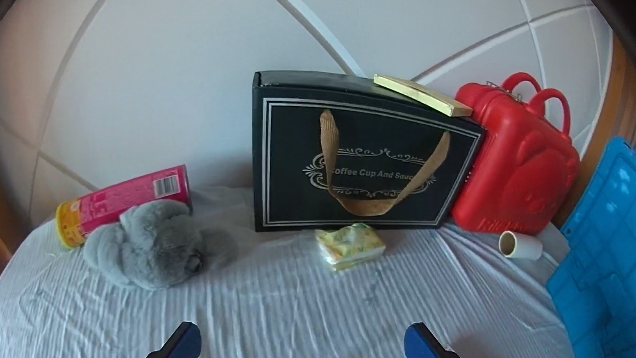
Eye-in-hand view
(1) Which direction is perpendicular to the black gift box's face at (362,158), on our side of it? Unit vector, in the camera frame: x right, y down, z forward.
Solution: [0.15, 0.55, -0.82]
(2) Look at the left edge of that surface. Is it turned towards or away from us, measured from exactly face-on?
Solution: towards us
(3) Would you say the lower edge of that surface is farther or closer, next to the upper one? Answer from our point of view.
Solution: farther
